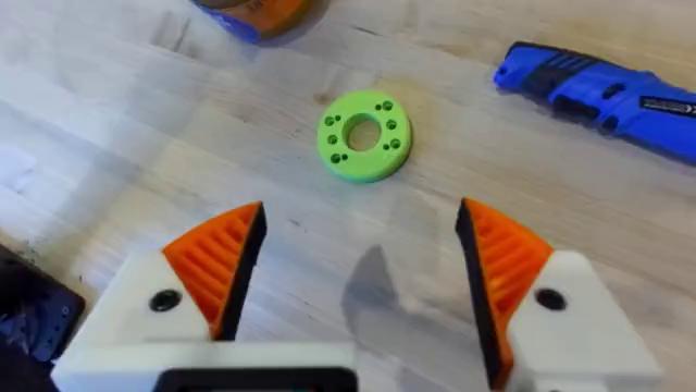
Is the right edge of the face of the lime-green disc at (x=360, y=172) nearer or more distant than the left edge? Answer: nearer
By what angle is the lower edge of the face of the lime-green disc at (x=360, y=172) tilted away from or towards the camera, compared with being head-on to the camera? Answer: towards by 14 degrees
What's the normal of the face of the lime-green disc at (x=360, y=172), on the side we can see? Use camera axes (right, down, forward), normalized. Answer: [-0.24, -0.18, -0.95]
